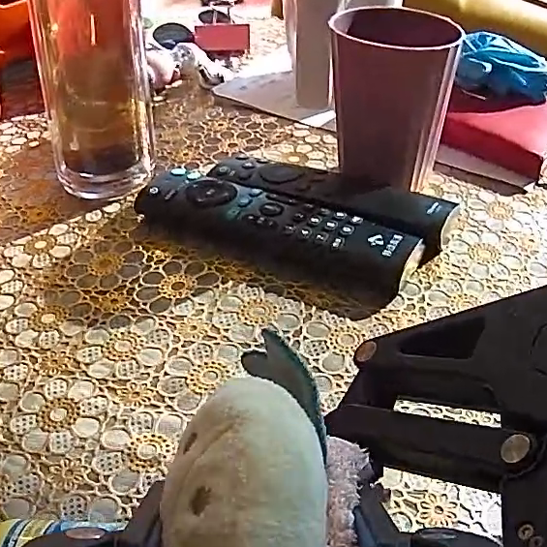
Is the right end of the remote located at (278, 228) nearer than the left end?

Yes

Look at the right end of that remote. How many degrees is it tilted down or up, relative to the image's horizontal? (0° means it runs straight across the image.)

18° down

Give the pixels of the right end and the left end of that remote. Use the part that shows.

(416, 274) and (140, 184)

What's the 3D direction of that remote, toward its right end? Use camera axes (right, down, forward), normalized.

[0.87, 0.31, -0.38]

